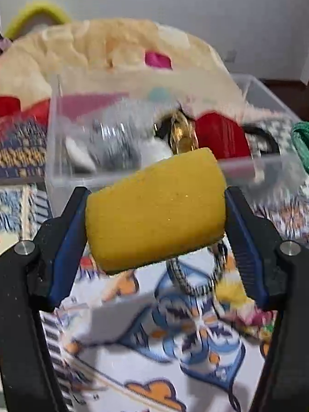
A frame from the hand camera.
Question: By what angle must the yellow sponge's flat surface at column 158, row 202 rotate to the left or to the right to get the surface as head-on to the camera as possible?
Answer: Turn it 5 degrees to the left.

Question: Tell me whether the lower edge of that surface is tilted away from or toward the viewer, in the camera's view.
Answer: Toward the viewer.

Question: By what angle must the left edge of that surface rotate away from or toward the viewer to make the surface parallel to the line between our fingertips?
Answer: Turn it 4 degrees away from the viewer.

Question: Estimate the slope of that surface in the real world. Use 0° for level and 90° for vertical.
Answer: 16 degrees.

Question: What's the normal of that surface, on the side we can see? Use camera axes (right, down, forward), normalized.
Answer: x=0.06, y=-0.39, z=-0.92

